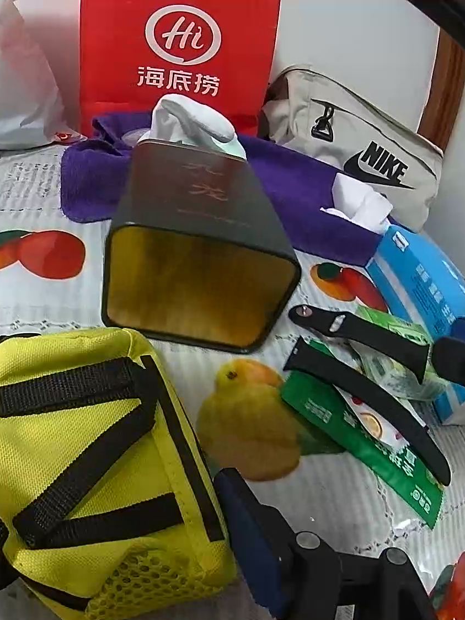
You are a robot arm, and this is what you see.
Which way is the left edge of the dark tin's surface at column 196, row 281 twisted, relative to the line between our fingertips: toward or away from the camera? Away
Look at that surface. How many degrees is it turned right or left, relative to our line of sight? 1 degree right
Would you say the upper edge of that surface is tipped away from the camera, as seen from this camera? No
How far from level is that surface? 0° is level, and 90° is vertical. 89 degrees
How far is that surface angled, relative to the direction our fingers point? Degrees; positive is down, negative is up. 42
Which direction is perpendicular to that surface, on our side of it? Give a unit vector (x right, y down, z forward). x=0.08, y=0.70, z=-0.71
